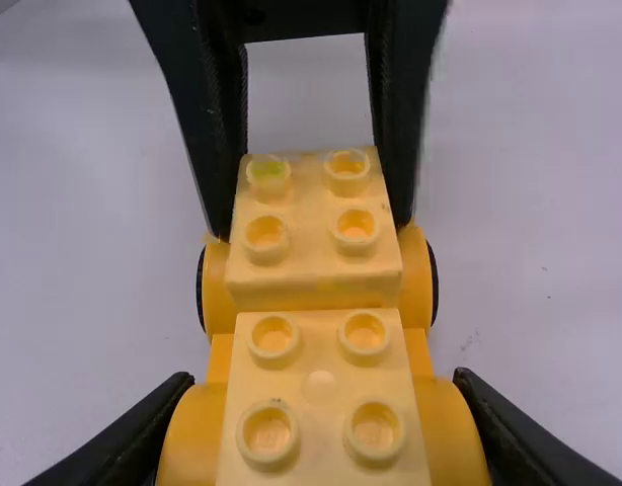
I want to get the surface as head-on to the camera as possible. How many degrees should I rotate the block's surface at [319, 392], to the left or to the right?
Turn it 2 degrees right
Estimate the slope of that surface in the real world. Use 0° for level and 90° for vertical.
2 degrees
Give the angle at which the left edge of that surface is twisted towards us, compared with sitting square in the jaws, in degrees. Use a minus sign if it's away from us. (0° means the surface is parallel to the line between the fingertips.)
-1
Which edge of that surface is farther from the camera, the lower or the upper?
Upper
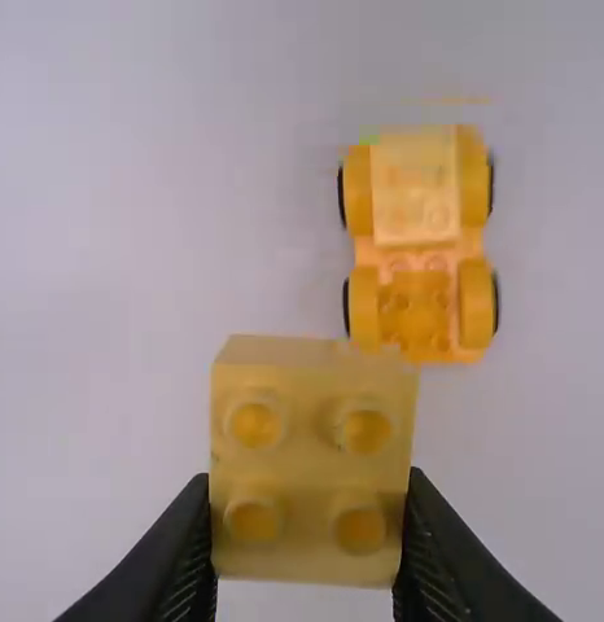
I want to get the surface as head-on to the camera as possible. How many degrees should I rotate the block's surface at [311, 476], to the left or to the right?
Turn it 1 degree right
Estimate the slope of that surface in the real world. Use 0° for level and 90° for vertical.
12 degrees
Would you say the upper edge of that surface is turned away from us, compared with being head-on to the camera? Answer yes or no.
No
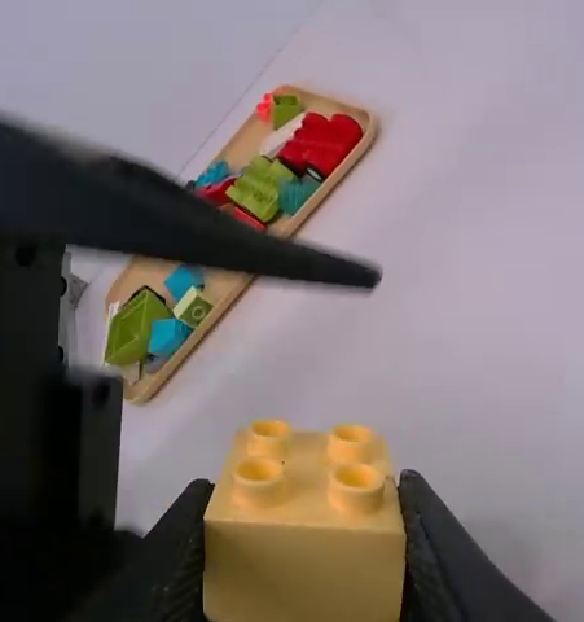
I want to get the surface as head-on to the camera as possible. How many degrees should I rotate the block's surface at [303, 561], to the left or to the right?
Turn it 4 degrees right
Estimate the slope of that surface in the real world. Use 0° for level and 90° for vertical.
61 degrees
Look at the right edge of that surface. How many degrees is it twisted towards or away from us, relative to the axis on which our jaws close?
3 degrees towards
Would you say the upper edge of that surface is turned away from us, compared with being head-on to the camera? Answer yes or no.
No
